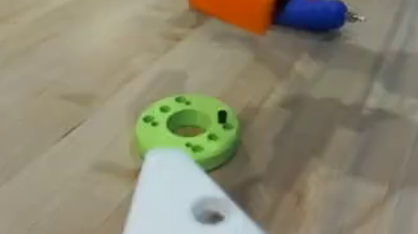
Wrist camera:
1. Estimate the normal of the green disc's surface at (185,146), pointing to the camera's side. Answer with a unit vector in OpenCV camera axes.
(-0.01, -0.77, -0.64)
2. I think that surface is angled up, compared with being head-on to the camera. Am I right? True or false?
True
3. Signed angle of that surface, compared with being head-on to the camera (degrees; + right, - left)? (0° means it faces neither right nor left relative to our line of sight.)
-4
